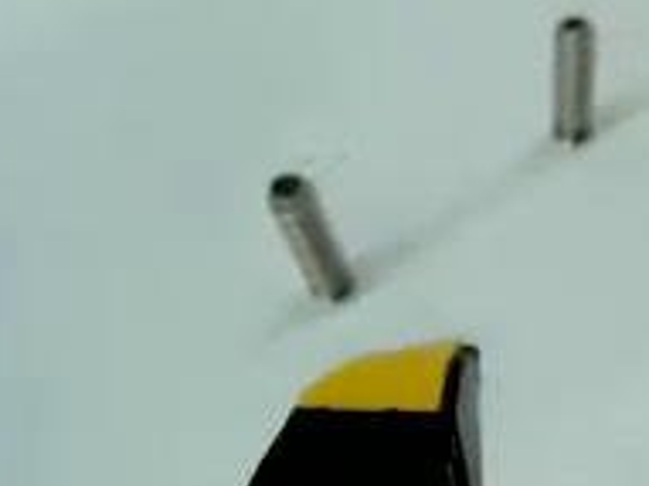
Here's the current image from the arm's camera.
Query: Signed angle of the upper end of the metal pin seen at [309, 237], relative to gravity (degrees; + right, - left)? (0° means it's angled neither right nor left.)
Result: 1
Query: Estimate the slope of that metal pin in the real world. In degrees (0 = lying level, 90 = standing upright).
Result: 88°
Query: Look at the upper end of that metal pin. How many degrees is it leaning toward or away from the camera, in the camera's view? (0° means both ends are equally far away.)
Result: 51° toward
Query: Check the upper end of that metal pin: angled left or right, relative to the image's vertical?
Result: Left
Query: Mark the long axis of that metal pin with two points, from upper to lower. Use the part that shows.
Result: [283, 173] and [339, 300]
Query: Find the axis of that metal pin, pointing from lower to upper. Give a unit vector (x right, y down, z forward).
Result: (-0.24, -0.58, -0.78)
